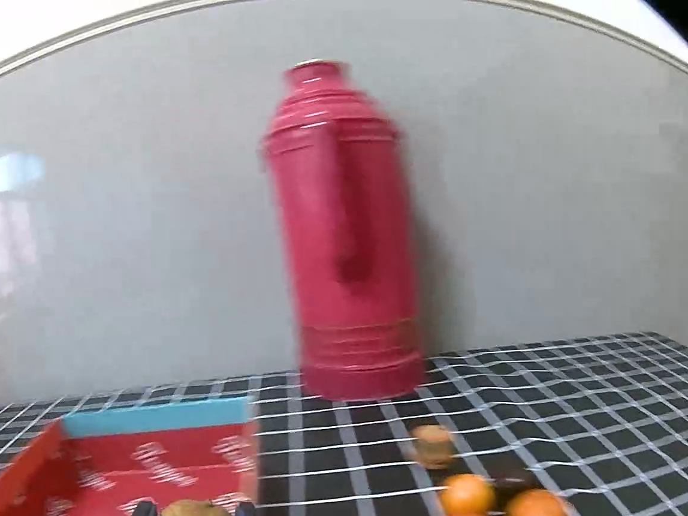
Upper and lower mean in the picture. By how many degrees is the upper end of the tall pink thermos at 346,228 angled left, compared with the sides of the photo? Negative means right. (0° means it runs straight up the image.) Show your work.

Ends: upper 308,61; lower 367,401
Result: 10

